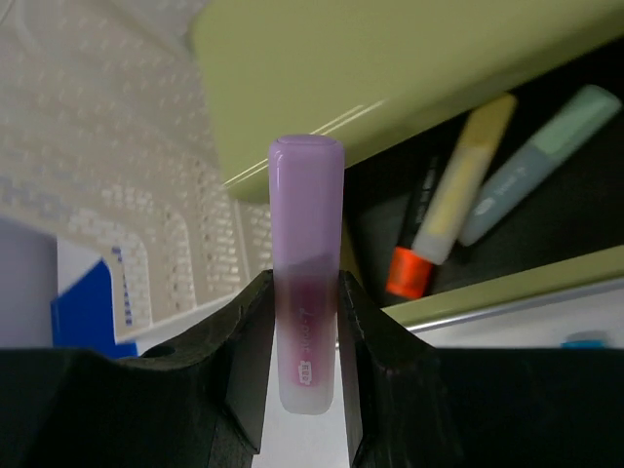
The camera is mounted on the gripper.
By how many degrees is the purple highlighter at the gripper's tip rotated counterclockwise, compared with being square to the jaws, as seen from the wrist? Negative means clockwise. -1
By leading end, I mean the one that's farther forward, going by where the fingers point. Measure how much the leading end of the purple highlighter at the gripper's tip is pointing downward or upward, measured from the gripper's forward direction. up by 63°
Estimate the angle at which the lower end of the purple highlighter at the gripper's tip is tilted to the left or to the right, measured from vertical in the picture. 0°
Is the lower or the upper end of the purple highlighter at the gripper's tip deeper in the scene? lower
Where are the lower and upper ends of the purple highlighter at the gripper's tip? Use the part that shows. (306, 414) and (307, 135)
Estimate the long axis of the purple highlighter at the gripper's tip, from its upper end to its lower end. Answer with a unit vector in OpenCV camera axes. [-0.01, 0.92, 0.40]
